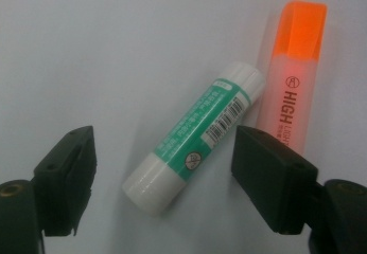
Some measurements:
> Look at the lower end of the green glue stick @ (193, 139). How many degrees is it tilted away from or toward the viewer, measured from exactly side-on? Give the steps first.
Ends: lower (136, 205); upper (254, 67)
Axis, upper to lower (right, down, forward): x=-0.64, y=0.74, z=-0.22
Result: 14° toward the viewer.
